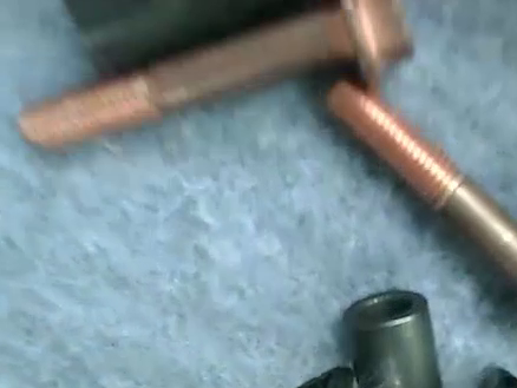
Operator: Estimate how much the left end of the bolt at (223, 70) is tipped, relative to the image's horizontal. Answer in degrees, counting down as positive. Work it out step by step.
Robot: Ends: left (22, 132); right (405, 16)
Result: 17
